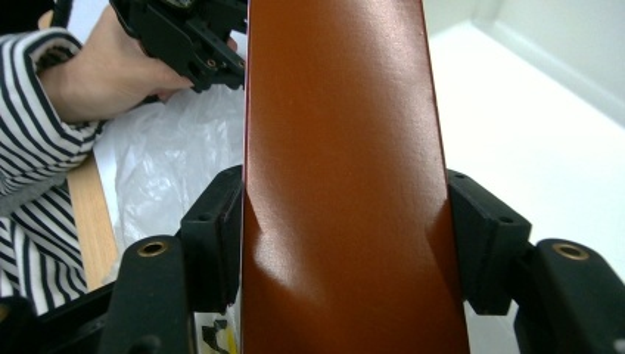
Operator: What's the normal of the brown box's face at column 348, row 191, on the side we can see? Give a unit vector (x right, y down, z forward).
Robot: [0.02, -0.24, -0.97]
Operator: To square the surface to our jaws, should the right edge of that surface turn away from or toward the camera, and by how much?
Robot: 0 deg
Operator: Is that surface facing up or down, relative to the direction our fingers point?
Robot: up
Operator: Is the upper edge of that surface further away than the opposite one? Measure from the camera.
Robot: yep
